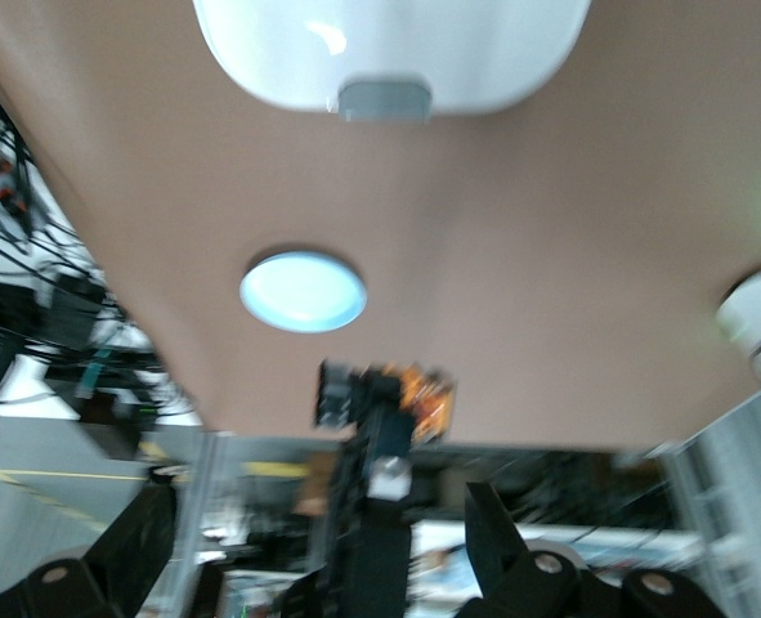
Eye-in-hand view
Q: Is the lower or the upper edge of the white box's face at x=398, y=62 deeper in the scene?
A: The lower edge.
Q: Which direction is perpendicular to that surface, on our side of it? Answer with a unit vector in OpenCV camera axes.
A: (-0.01, 0.81, -0.59)
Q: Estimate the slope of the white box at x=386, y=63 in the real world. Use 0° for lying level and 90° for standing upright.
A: 0°.
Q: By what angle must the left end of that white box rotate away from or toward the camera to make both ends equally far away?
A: 0°.
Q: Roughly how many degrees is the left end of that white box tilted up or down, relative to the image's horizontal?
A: 0°.
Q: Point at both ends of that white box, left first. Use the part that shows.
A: x=201, y=64 and x=580, y=63
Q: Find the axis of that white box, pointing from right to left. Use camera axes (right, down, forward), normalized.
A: (-1.00, -0.02, 0.00)
